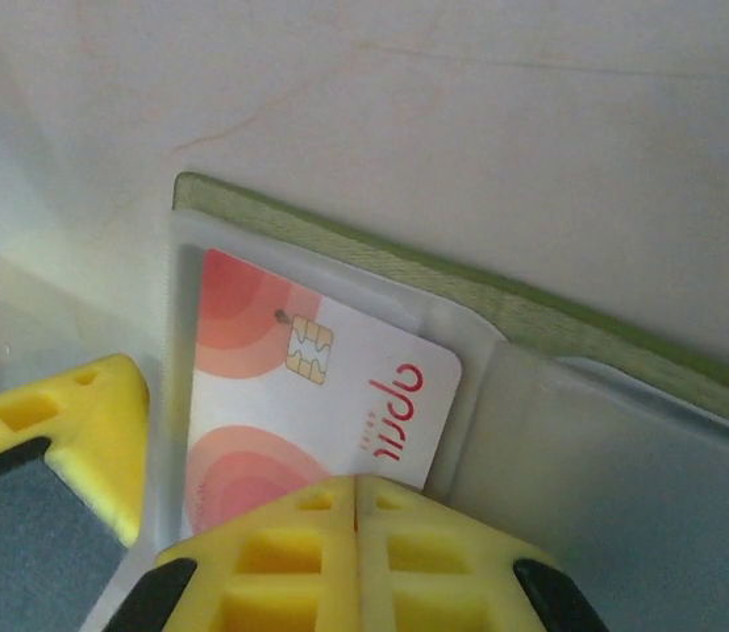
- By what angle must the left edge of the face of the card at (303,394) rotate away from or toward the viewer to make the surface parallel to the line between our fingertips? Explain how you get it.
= Normal (right, down, forward): [-0.54, 0.23, -0.81]
Line between the fingertips: [1.00, 0.01, 0.02]
Result: Turn it toward the viewer by 34 deg
